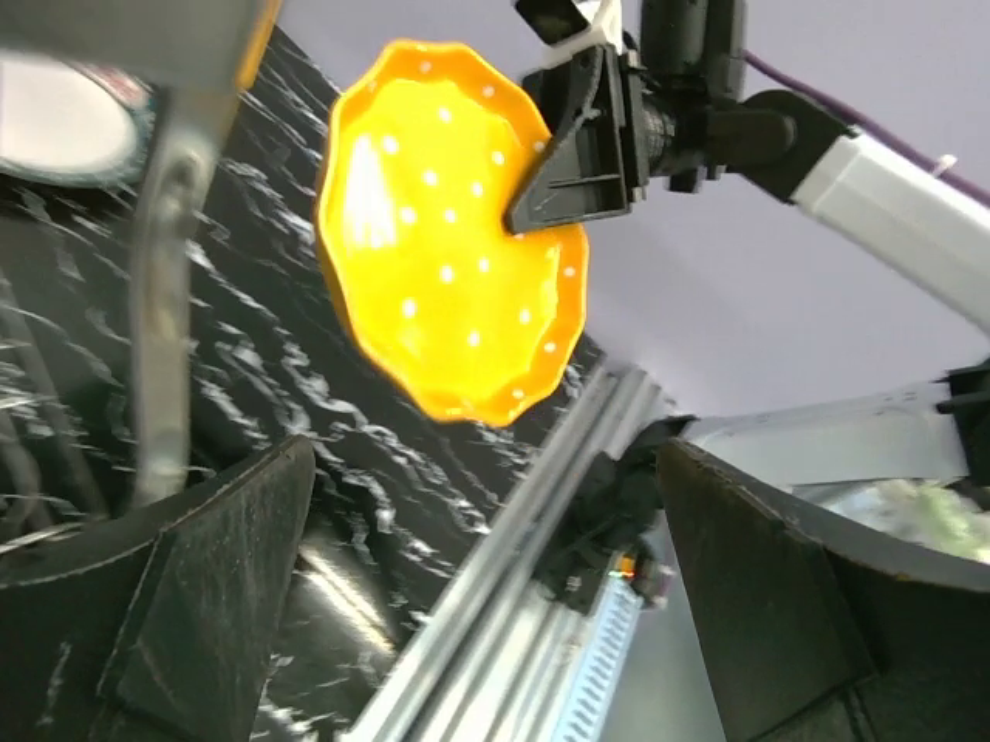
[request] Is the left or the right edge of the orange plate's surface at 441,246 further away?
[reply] right
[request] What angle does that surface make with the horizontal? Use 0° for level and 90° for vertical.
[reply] 33 deg
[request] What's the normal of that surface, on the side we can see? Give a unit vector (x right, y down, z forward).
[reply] (0.71, -0.01, -0.70)
